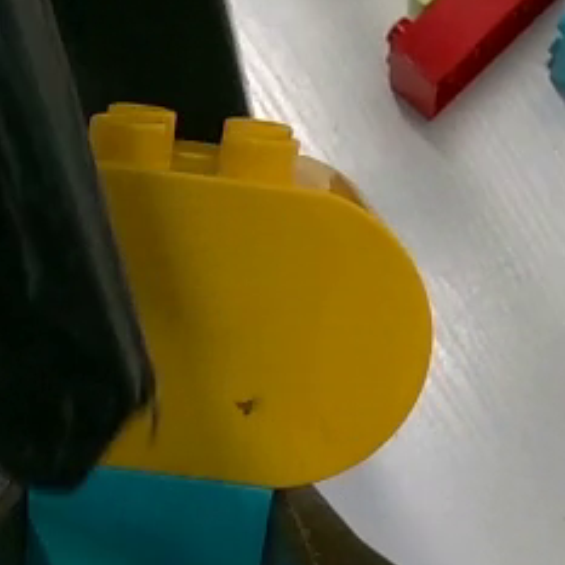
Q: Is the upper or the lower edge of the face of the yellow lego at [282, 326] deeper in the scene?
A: Lower.
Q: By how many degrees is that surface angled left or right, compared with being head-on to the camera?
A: 2 deg right.
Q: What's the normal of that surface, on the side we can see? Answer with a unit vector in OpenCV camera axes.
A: x=0.04, y=0.24, z=-0.97
